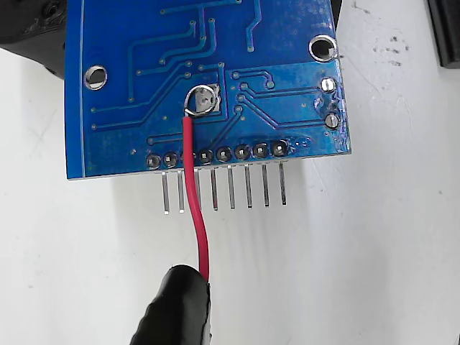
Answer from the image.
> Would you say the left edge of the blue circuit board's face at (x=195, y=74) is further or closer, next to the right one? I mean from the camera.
Further.
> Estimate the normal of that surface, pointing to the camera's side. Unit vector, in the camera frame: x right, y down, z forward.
(-0.14, -0.06, -0.99)
